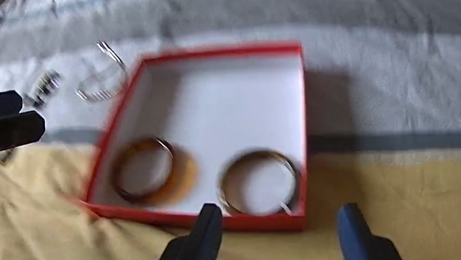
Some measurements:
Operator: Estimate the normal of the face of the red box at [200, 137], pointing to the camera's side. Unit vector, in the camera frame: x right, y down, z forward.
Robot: (-0.20, -0.62, -0.76)
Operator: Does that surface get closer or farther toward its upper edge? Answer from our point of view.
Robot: Farther
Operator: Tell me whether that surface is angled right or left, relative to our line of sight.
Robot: Left
